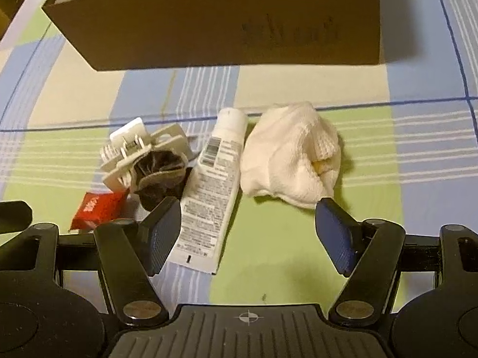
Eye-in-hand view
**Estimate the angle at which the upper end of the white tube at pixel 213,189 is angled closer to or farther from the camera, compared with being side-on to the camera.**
farther from the camera by 12°

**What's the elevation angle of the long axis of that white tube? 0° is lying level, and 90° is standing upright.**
5°

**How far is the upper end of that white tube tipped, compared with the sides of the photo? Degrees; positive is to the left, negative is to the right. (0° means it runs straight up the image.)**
-13

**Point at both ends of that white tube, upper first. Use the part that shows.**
233,108 and 195,269

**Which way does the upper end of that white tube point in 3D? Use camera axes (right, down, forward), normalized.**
x=0.21, y=-0.95, z=0.23

